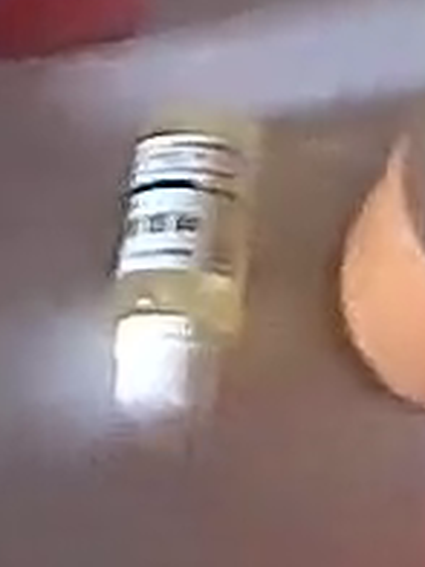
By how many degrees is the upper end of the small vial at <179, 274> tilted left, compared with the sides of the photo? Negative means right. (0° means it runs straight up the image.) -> -7
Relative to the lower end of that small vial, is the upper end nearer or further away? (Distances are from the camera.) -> further away
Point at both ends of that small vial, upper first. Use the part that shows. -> <196, 125> and <161, 422>
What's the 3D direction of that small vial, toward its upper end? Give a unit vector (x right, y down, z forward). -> x=0.09, y=-0.98, z=0.19
